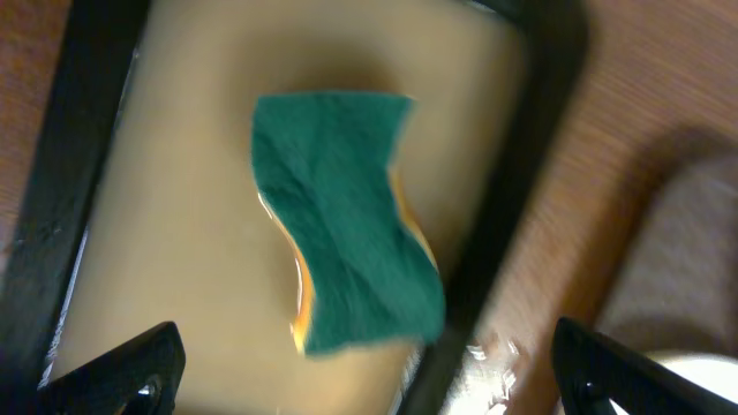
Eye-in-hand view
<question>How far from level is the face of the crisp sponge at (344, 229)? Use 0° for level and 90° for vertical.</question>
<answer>2 deg</answer>
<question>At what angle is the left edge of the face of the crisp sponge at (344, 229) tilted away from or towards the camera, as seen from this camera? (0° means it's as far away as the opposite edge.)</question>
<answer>5 deg towards</answer>
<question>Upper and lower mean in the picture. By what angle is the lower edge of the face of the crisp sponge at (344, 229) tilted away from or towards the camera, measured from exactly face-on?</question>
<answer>12 deg away</answer>
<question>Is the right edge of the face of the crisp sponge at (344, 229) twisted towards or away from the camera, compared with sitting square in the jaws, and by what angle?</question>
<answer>9 deg away</answer>
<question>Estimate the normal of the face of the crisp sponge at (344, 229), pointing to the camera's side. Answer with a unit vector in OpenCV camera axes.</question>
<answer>(0.15, 0.14, -0.98)</answer>
